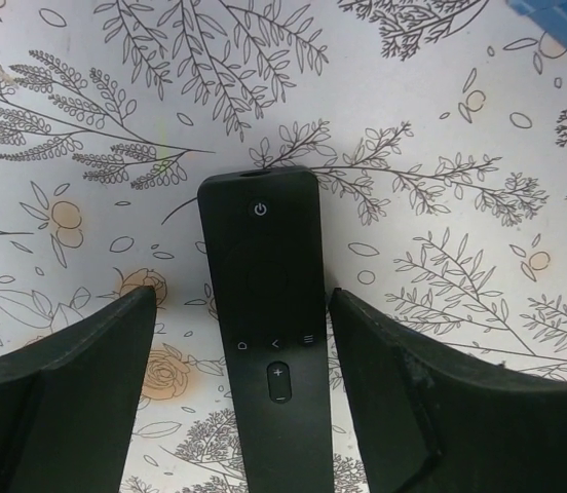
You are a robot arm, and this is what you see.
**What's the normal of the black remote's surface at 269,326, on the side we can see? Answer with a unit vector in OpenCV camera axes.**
x=0.06, y=0.38, z=-0.93

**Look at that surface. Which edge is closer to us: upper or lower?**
upper

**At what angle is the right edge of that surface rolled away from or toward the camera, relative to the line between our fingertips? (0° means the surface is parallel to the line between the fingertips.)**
toward by 1 degree

